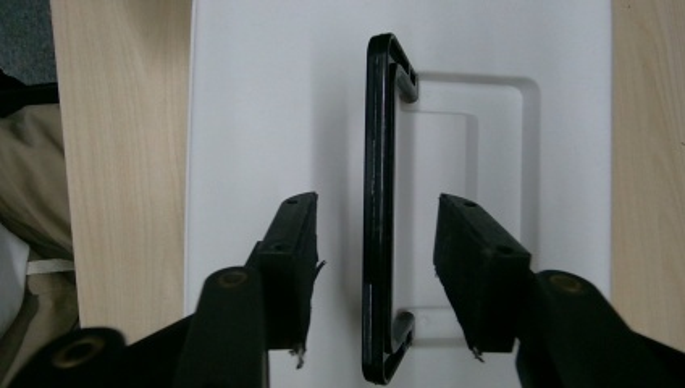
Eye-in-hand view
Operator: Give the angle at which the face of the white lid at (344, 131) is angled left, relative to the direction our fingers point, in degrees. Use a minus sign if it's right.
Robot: -4
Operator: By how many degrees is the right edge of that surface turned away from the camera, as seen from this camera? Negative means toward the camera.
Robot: 5
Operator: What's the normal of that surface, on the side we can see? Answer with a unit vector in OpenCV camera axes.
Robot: x=0.08, y=0.00, z=-1.00
